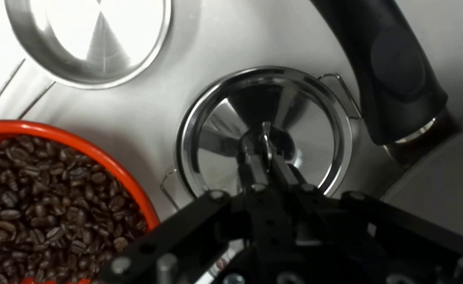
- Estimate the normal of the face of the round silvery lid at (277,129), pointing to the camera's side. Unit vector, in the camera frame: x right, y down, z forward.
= x=0.04, y=0.29, z=-0.96
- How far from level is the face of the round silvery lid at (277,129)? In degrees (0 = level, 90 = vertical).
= 2°.
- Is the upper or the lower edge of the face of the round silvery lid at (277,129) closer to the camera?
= Upper.
